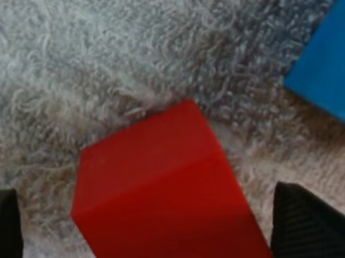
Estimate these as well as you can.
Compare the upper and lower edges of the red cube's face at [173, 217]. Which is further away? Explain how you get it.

Normal (right, down, forward): (0.15, 0.38, -0.91)
Result: Lower.

